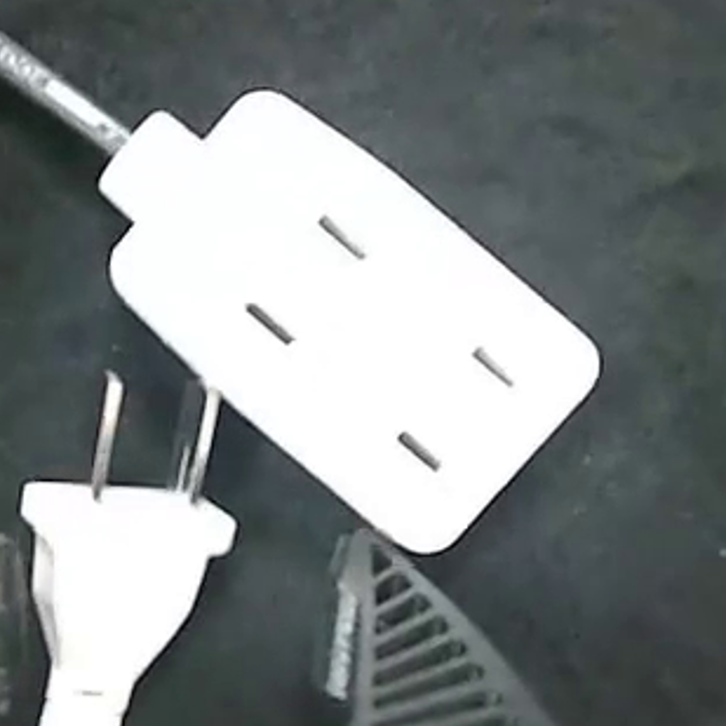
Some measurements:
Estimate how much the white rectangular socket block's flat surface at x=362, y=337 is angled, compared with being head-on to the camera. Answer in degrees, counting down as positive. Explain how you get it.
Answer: Normal (right, down, forward): [0.13, -0.07, -0.99]
Result: -5
